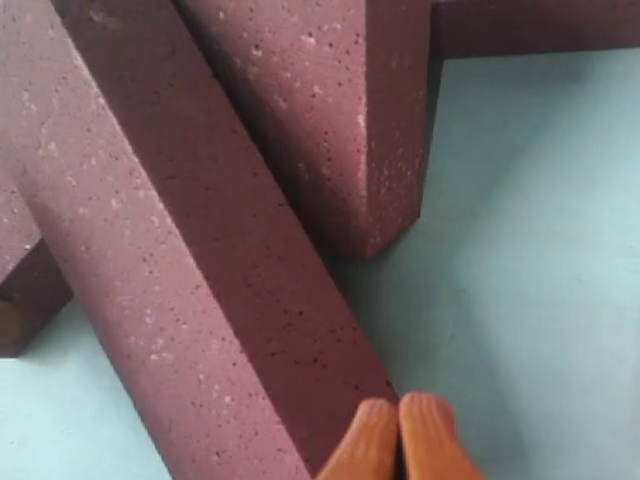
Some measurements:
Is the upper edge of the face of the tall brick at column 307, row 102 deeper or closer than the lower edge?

Closer

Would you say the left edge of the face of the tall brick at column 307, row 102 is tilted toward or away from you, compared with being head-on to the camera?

Away

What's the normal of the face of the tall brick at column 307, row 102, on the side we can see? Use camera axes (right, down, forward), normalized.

(-0.64, 0.39, -0.66)

